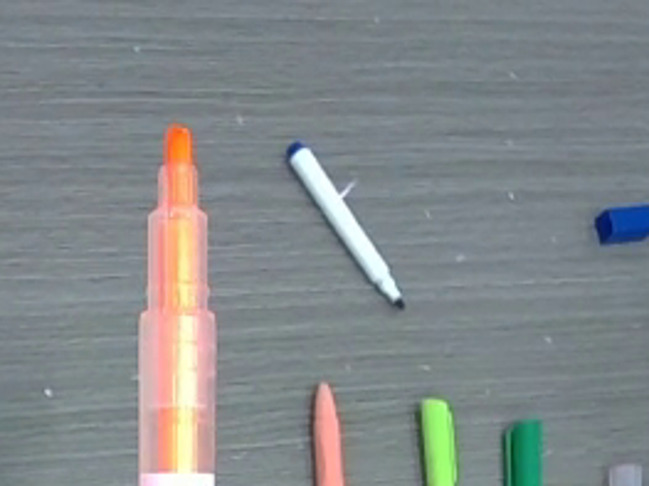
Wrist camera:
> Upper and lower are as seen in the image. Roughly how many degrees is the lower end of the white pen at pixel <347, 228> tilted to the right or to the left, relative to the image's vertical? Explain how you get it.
Ends: lower <401, 308>; upper <290, 145>
Result: right by 34°
